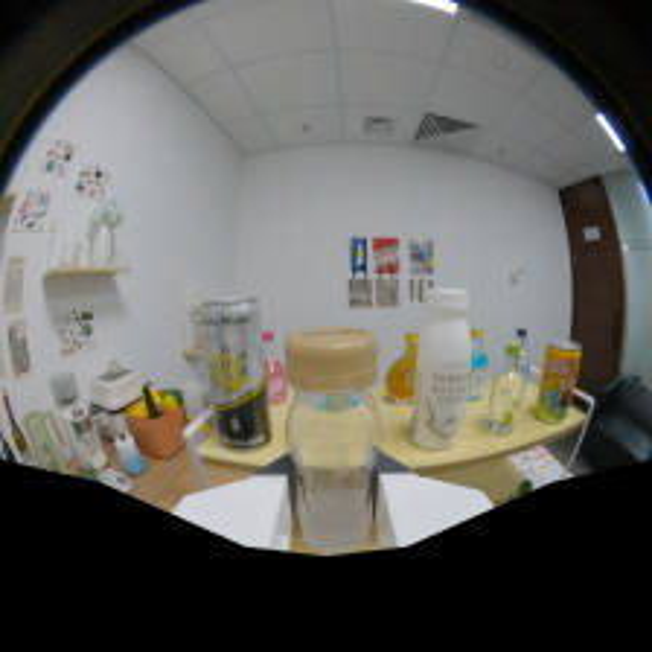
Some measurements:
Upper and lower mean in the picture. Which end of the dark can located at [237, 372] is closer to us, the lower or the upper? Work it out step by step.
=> Ends: upper [230, 298]; lower [250, 446]
Axis, lower to upper (right, down, forward): (-0.03, -0.99, -0.16)
Result: Upper.
